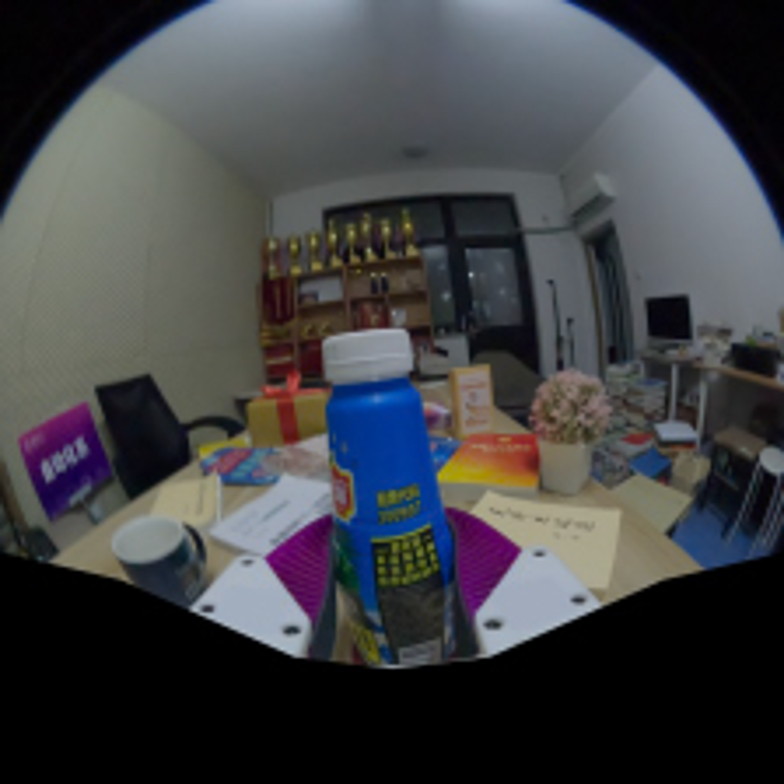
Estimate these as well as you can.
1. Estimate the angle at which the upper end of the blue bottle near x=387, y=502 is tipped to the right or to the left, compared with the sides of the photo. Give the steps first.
Ends: upper x=368, y=330; lower x=409, y=665
Result: 7° to the left
